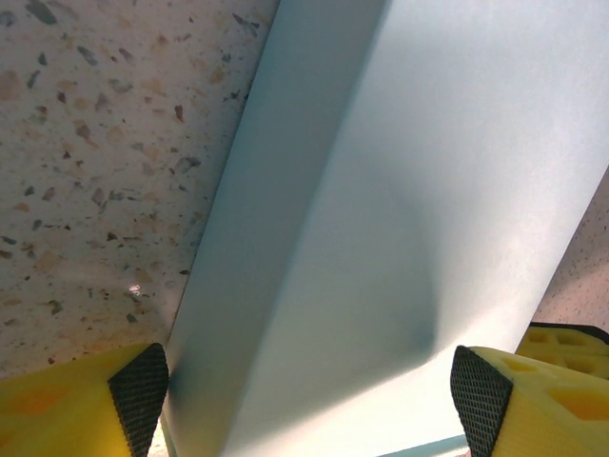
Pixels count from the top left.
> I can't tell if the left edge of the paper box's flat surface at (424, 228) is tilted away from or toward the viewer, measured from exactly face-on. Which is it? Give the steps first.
Normal (right, down, forward): x=0.47, y=0.32, z=-0.82
Result: Toward.
